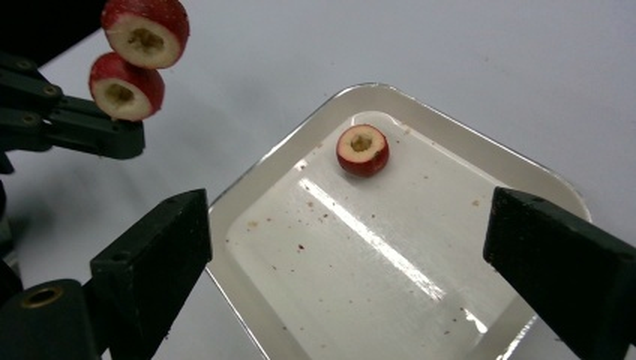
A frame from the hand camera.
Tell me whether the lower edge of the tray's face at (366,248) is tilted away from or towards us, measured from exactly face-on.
towards
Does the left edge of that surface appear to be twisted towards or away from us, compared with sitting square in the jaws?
away
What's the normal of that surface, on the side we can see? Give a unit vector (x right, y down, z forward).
[-0.26, -0.49, -0.83]
